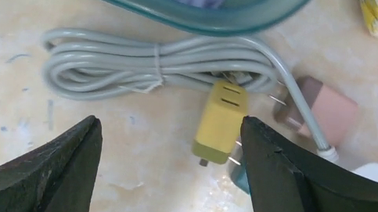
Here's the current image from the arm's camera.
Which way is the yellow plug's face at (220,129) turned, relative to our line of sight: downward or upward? Down.
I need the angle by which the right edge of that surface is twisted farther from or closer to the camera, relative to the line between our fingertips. Closer by 10 degrees.
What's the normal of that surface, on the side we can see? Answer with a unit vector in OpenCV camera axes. [-0.15, 0.16, -0.98]
